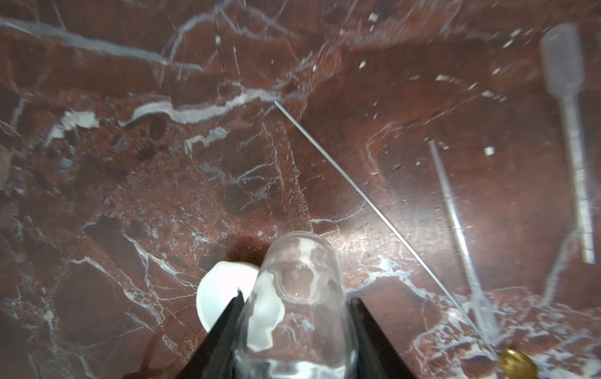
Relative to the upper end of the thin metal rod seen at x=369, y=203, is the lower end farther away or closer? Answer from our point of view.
Farther away
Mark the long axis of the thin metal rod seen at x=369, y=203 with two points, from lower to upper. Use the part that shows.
x=503, y=355 and x=276, y=98
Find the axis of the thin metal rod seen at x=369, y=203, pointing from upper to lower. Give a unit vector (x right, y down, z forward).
(0.70, 0.71, 0.09)
